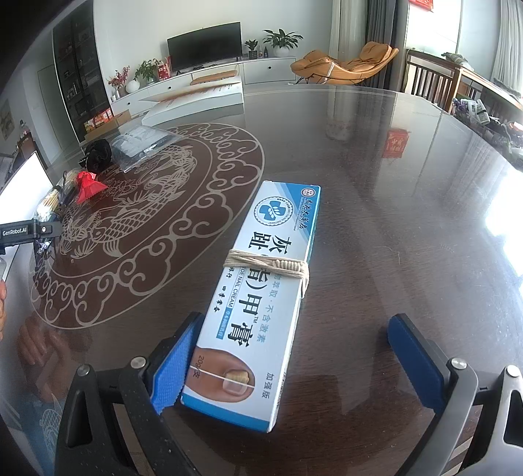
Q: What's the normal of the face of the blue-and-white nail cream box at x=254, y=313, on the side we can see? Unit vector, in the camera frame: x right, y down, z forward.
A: (-0.12, -0.61, -0.78)
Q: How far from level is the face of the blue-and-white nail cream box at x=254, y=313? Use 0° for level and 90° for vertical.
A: 2°
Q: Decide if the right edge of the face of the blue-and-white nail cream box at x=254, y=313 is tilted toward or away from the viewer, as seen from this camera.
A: toward
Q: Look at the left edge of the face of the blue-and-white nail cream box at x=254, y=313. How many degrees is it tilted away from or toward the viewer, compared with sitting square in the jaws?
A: 0°
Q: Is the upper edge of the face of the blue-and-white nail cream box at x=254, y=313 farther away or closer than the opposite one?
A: farther away
